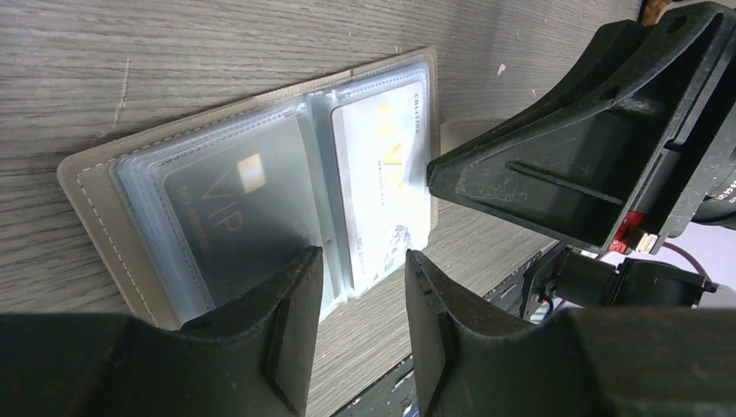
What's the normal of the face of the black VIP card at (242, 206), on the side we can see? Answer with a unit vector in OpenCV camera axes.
(0.74, 0.27, -0.62)
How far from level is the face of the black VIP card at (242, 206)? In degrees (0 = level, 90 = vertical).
1°.
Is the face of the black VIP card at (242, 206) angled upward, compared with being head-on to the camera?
No.
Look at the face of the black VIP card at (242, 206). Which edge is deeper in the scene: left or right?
Right.
